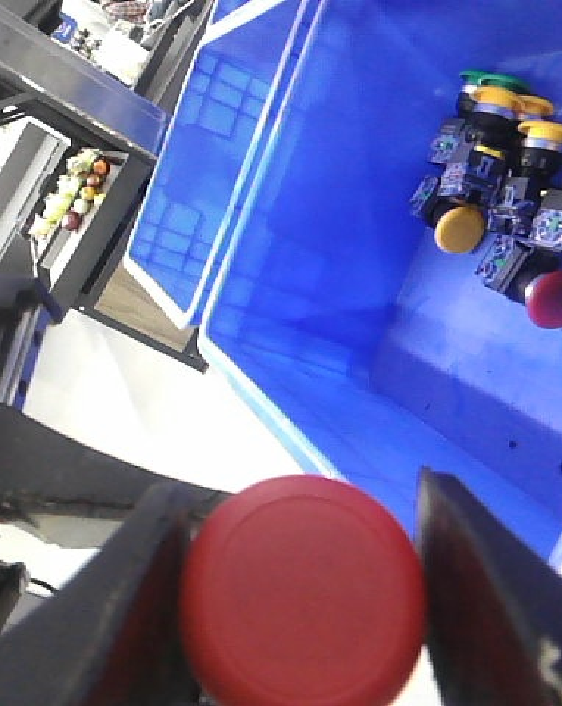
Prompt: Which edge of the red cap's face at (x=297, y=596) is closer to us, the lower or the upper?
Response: The lower edge

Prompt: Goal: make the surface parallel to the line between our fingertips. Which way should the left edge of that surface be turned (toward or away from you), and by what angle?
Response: Turn it 6° away from me

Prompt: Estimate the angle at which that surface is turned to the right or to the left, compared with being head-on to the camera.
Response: 5° to the right

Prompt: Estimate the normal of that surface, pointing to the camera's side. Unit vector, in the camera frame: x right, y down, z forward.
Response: x=0.06, y=-0.45, z=-0.89

